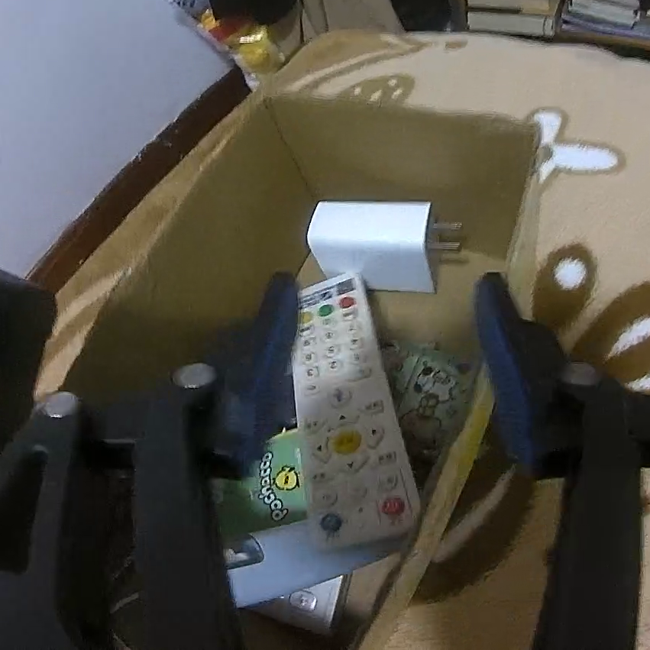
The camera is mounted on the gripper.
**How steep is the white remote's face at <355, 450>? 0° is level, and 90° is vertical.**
11°.

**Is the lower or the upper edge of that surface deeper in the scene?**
The upper edge.

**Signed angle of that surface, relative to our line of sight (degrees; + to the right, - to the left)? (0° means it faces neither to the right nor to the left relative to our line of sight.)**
-24

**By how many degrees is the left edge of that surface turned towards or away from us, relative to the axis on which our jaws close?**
19° away from us.

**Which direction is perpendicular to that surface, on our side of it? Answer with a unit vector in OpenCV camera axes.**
x=-0.41, y=-0.56, z=-0.72

